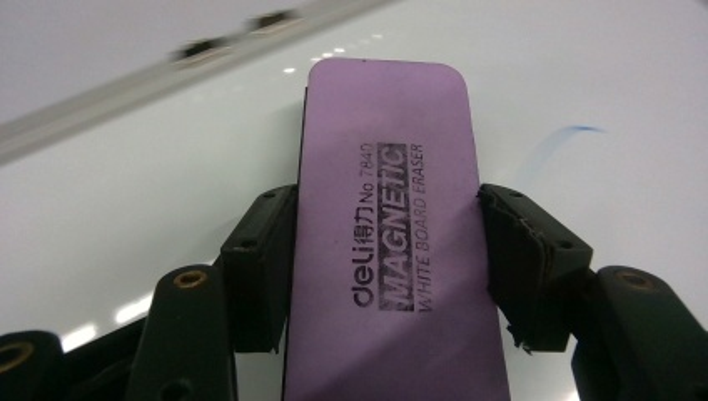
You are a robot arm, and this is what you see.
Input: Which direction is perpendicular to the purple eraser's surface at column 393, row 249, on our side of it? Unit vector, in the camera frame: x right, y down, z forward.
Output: [0.05, -0.39, -0.92]
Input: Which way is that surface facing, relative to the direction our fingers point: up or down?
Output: Up
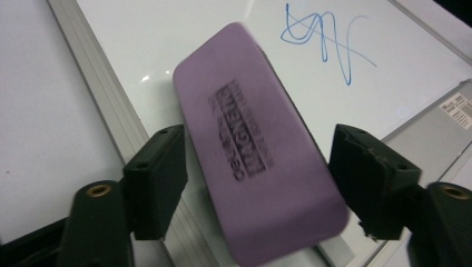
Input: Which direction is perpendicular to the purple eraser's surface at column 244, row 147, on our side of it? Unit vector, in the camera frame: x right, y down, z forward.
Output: [-0.46, -0.26, -0.85]
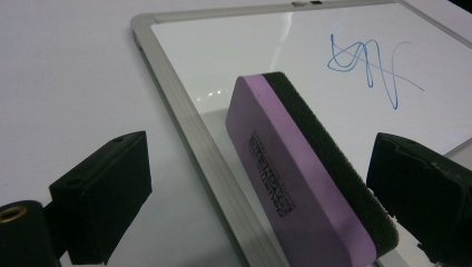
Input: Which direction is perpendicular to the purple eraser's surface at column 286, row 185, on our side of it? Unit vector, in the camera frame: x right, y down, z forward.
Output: [-0.89, 0.15, -0.44]
